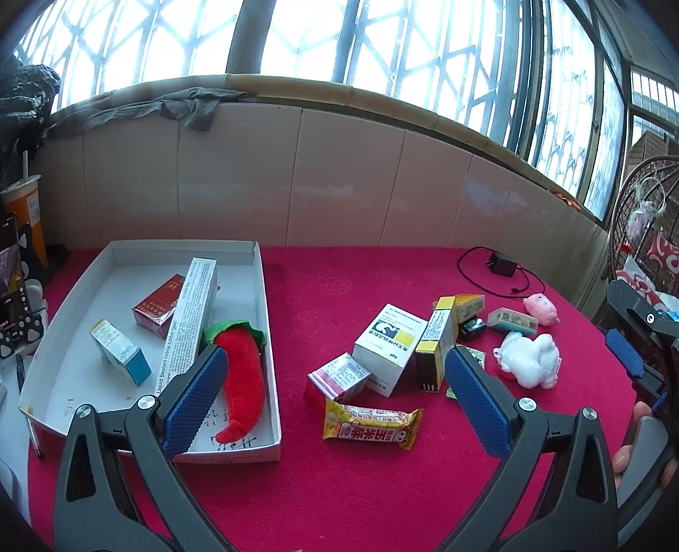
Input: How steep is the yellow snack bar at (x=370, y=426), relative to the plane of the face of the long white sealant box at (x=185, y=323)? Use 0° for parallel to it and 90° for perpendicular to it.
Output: 2 deg.
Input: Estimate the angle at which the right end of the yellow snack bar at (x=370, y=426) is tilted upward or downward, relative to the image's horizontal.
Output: 8 deg down.
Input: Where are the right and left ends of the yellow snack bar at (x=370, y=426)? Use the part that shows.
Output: (x=419, y=431) and (x=321, y=417)
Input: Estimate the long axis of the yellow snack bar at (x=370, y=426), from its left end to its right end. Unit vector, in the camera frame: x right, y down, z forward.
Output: [0.96, 0.26, 0.06]
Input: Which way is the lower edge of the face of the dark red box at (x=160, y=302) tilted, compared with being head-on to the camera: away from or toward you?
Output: Toward.
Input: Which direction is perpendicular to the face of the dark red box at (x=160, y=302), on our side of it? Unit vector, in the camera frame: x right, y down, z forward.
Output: [0.19, -0.83, -0.52]
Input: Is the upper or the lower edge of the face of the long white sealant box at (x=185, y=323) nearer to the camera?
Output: Lower.
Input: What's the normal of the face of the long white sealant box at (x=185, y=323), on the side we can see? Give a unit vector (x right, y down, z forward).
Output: [0.27, -0.75, -0.60]
